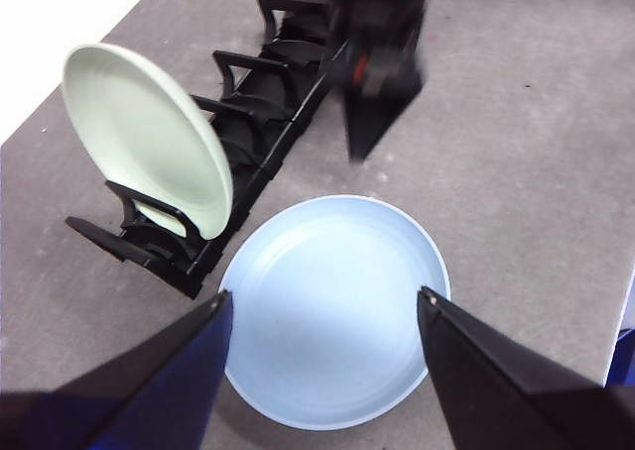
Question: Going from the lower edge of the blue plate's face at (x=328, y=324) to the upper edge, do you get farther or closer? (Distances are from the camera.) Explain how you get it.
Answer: Normal (right, down, forward): [-0.30, -0.46, -0.83]
Result: Farther

